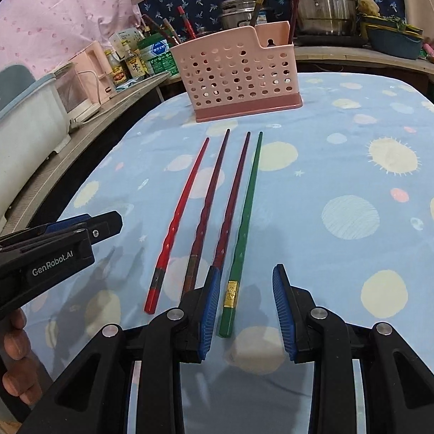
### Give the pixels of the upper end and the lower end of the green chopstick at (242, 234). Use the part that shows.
(261, 131) and (224, 337)

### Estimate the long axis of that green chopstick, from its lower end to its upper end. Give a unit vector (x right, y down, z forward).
x=0.22, y=-0.77, z=0.59

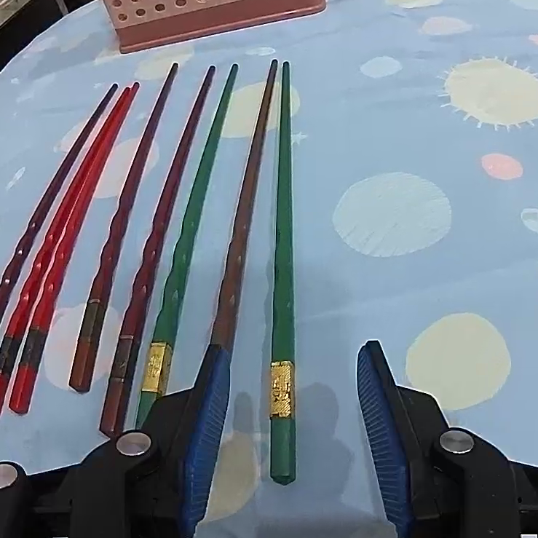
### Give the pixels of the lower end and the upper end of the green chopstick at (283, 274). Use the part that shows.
(282, 484) and (285, 62)

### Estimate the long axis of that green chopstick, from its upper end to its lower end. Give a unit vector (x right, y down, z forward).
x=-0.03, y=0.81, z=-0.59

